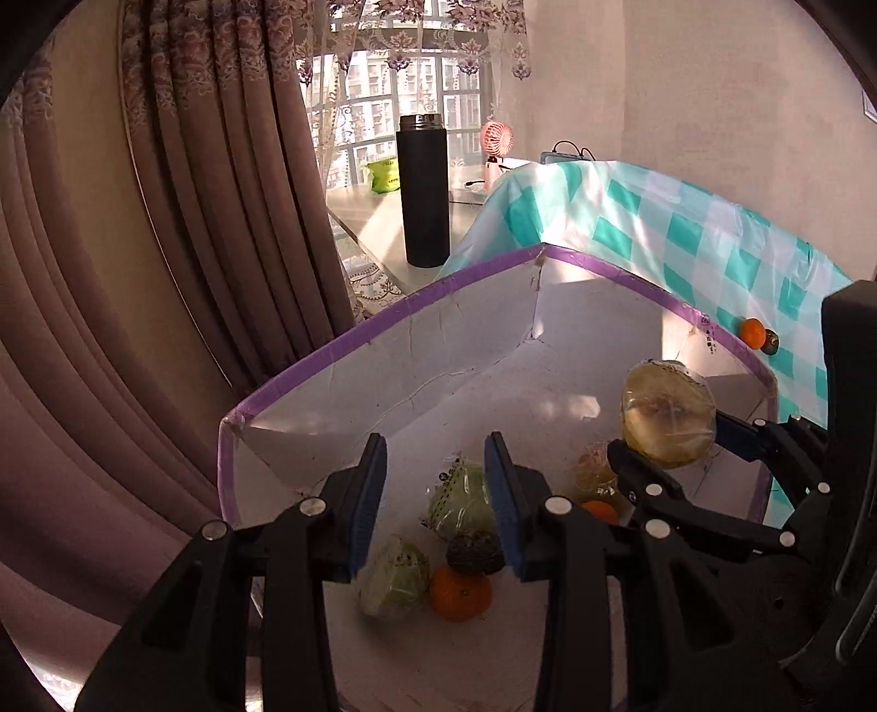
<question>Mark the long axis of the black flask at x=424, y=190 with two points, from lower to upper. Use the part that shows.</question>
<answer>x=429, y=268 and x=418, y=114</answer>
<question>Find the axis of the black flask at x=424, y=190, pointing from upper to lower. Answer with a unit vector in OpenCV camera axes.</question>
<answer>x=0.05, y=0.77, z=0.63</answer>
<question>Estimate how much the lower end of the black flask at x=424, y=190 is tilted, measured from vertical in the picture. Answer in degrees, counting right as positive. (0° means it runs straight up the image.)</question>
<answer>4</answer>
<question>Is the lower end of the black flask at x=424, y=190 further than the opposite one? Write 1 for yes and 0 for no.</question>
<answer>1</answer>
